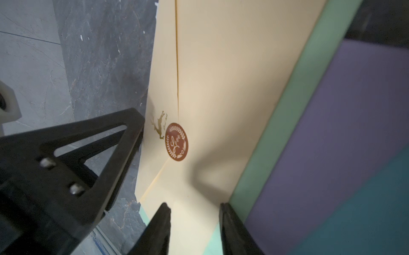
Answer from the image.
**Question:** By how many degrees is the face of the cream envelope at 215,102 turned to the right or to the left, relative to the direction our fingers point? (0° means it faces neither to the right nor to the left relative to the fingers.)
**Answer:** 38 degrees to the left

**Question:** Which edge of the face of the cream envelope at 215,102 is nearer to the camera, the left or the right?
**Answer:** The right edge

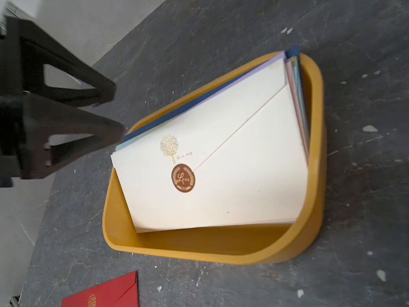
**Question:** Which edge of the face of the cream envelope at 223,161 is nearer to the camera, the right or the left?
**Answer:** The right edge

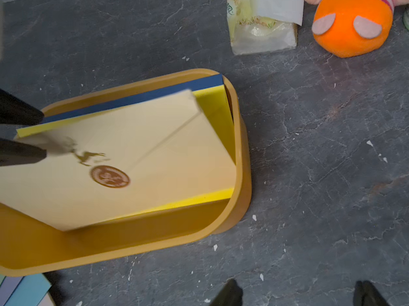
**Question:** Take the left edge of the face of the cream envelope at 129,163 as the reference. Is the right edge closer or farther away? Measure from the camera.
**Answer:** Closer

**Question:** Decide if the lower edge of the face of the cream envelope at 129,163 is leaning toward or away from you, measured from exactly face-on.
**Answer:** Away from me

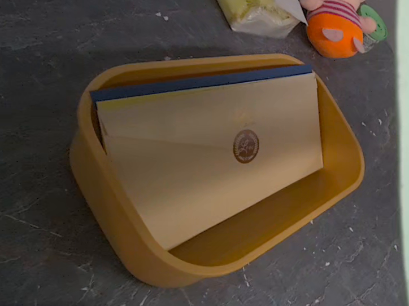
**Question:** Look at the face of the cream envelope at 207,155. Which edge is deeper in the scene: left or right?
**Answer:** The right edge

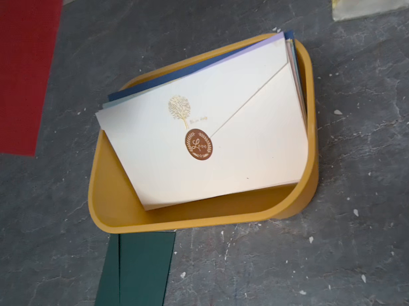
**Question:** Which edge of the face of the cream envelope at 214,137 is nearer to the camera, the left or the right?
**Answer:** The right edge

